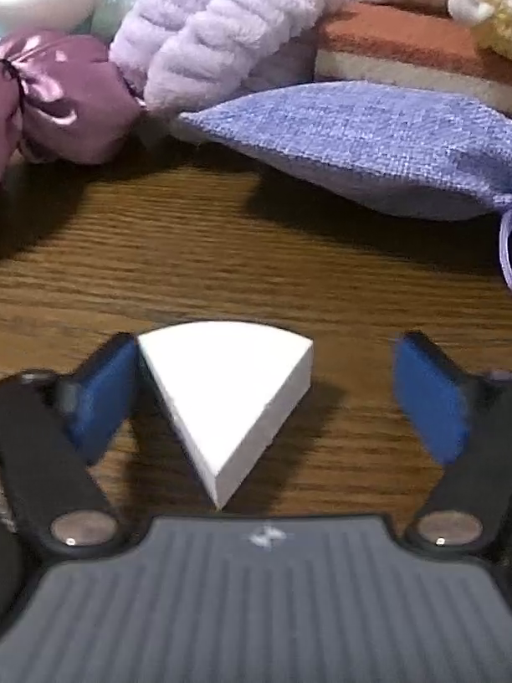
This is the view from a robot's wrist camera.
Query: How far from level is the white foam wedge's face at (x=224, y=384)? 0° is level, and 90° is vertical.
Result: 3°
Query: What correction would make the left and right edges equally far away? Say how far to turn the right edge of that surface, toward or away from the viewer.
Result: turn it 3° away from the viewer
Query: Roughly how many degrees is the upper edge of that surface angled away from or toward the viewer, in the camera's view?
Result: 32° away
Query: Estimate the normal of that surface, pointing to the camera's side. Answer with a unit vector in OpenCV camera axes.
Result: x=-0.01, y=-0.59, z=-0.81
